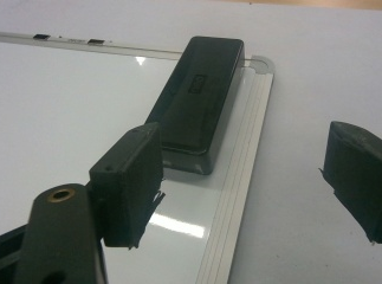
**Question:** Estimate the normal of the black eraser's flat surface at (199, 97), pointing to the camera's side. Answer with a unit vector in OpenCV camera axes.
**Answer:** (-0.17, -0.58, -0.80)

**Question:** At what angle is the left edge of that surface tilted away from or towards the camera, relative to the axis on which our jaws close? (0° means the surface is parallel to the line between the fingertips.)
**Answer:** 4 degrees away

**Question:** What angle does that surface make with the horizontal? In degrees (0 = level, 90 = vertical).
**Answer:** 2 degrees

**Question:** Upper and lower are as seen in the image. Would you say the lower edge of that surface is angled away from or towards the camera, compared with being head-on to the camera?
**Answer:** towards

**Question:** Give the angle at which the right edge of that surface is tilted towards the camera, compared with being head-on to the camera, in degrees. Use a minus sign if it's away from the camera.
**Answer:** 11

